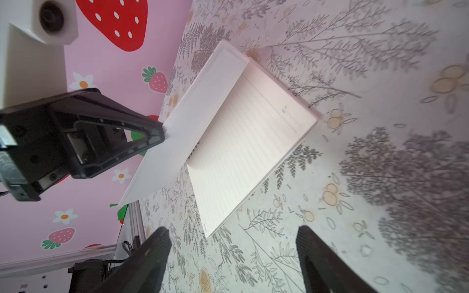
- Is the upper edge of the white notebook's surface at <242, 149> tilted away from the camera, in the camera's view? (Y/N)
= Y
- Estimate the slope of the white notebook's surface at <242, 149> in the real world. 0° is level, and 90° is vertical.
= 0°
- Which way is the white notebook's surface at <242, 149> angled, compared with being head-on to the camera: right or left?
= left
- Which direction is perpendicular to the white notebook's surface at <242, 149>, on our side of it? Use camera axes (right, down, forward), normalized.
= (-0.74, -0.17, -0.65)
